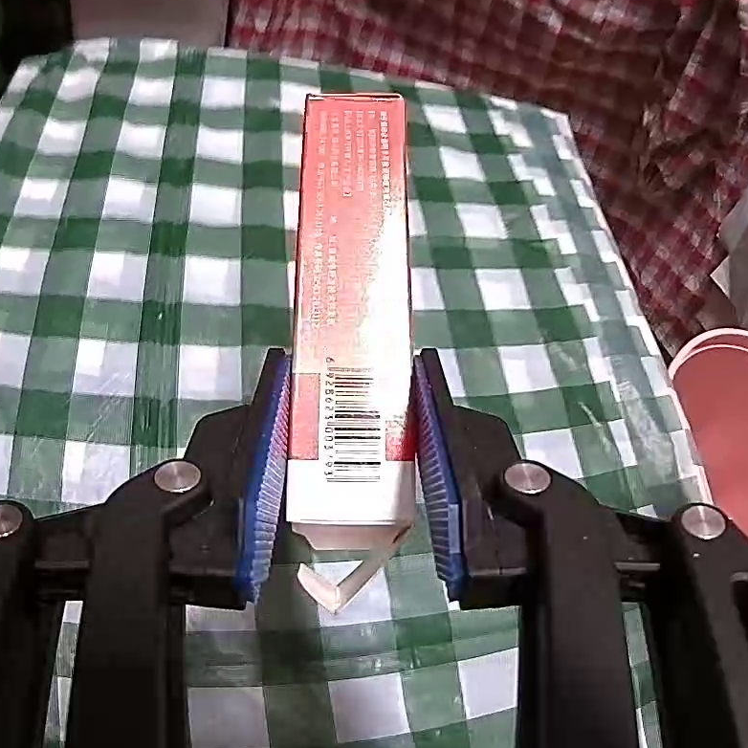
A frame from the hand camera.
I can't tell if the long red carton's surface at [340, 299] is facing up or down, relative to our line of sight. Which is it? Up.
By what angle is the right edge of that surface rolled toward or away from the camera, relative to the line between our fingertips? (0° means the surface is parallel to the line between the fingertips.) Away from the camera by 2°.
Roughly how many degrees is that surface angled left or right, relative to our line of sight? Right by 1°.
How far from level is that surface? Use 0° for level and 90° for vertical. 18°.
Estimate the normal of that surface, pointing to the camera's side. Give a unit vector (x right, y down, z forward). [0.07, -0.21, -0.98]
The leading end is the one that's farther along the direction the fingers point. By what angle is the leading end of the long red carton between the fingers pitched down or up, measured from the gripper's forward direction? Up by 48°.
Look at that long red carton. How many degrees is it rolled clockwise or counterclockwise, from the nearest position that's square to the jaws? Clockwise by 2°.
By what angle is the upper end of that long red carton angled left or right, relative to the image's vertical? Right by 2°.
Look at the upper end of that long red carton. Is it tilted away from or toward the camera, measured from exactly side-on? Away from the camera.
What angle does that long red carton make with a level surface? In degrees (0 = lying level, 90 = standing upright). 16°.
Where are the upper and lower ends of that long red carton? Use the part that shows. [356, 94] and [340, 549]
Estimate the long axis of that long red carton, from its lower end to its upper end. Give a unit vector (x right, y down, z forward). [0.02, -0.98, 0.20]
